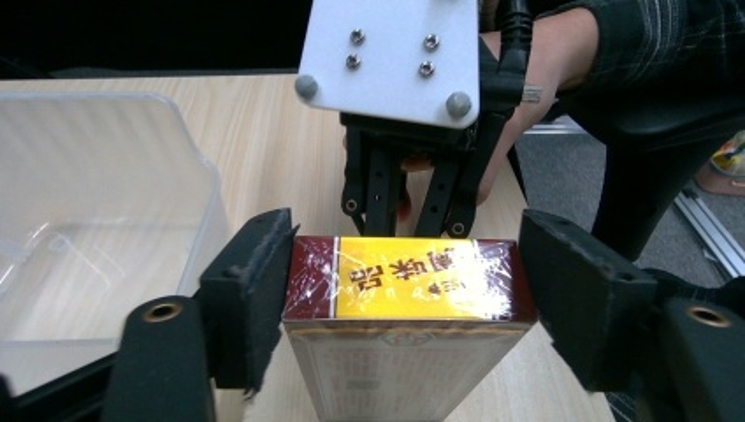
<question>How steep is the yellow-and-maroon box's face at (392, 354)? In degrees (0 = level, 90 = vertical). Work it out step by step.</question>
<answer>Normal (right, down, forward): x=0.02, y=0.75, z=-0.66
Up: x=0.02, y=-0.65, z=-0.76
Result: 89°</answer>
